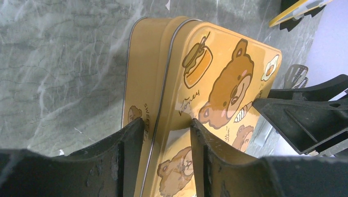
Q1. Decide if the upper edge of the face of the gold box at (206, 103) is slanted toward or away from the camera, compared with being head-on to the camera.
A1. Toward.

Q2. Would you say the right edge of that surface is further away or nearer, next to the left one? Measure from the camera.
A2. Further away.

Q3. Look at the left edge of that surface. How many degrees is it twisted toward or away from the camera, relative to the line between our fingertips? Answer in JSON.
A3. {"direction": "toward", "degrees": 41}

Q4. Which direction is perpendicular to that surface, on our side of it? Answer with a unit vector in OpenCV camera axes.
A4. [0.66, 0.37, -0.66]

